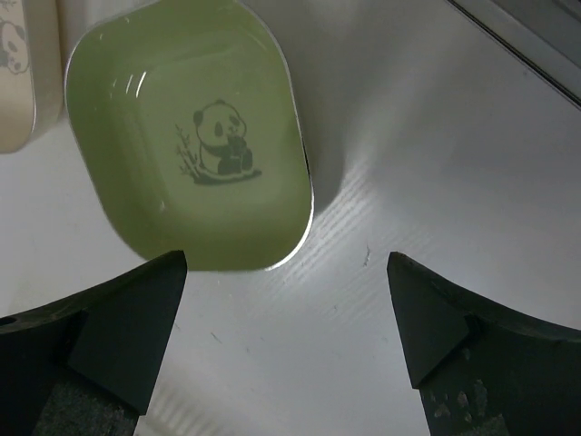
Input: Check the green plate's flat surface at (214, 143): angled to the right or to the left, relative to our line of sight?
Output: left
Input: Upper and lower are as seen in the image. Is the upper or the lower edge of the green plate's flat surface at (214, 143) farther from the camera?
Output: lower
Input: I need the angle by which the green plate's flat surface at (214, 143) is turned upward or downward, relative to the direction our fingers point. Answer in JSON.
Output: {"direction": "up", "degrees": 27}
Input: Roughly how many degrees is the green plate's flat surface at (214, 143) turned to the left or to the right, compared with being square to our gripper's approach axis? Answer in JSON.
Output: {"direction": "left", "degrees": 20}
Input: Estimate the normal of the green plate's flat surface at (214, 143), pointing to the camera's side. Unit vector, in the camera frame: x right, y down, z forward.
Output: [-0.33, 0.37, -0.87]
